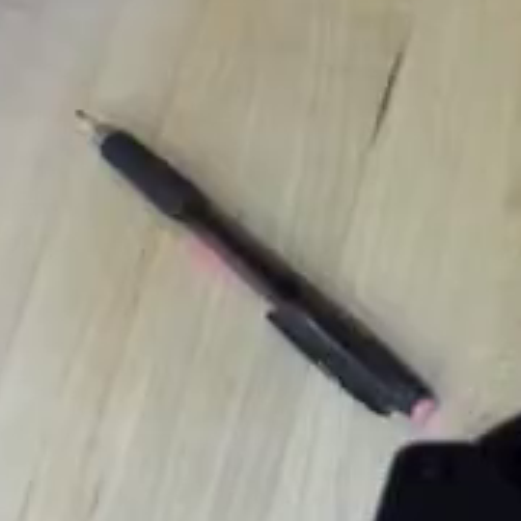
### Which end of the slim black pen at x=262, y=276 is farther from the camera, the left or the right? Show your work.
Ends: right x=422, y=423; left x=81, y=109
Axis, left to right (right, down, forward): [0.62, 0.61, -0.49]
Result: The left end

